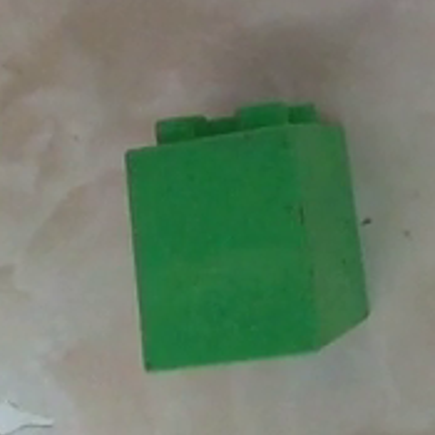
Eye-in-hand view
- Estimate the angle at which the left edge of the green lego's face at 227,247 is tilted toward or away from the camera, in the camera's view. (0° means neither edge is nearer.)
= 22° away from the camera
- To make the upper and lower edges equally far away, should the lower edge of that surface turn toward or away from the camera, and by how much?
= Turn it 6° toward the camera
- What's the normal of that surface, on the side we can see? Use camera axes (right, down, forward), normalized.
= [-0.39, 0.06, -0.92]
